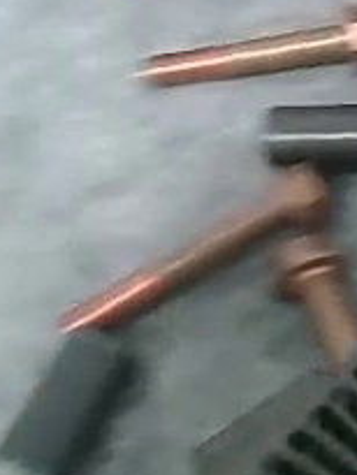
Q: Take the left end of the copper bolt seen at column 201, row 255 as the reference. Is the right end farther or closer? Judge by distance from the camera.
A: closer
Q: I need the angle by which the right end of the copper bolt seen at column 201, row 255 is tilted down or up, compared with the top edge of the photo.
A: up by 31°
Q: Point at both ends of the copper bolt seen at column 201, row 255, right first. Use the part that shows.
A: column 324, row 182 and column 66, row 337
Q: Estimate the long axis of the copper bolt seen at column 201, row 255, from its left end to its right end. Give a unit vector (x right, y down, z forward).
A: (0.81, -0.52, -0.27)
